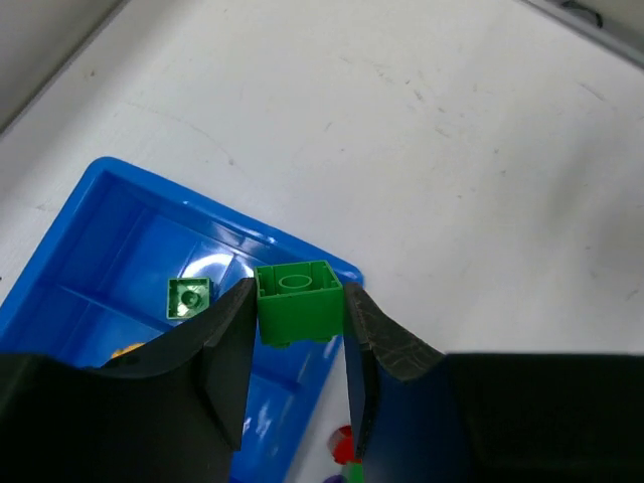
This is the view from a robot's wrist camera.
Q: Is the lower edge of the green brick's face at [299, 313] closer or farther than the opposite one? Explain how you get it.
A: Normal (right, down, forward): (0.20, 0.30, -0.93)
Result: Farther
